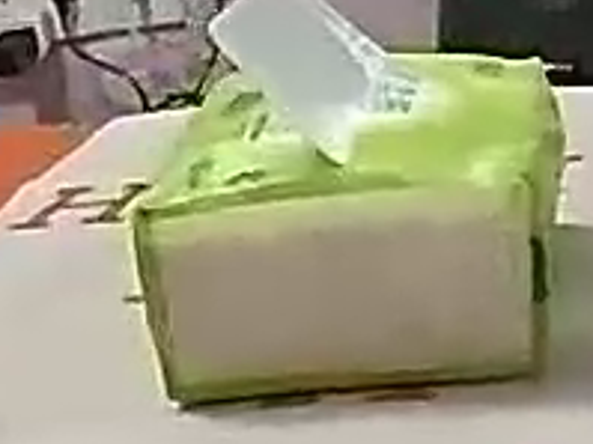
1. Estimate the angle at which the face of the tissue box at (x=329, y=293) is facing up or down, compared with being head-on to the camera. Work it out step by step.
Normal (right, down, forward): [-0.14, 0.32, -0.94]
Result: 21 degrees down
